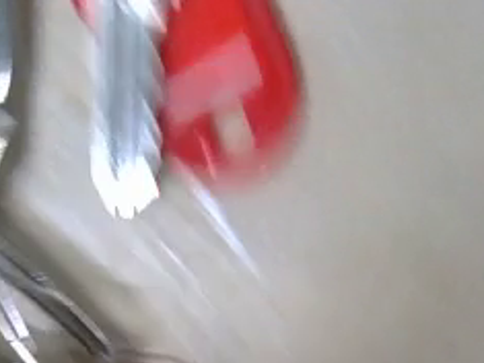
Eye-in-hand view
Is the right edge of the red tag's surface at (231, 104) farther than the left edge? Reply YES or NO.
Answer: NO
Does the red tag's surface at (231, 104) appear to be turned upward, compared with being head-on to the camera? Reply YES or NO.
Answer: NO
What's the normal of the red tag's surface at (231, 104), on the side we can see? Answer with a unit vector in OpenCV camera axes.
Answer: [-0.37, 0.34, -0.87]
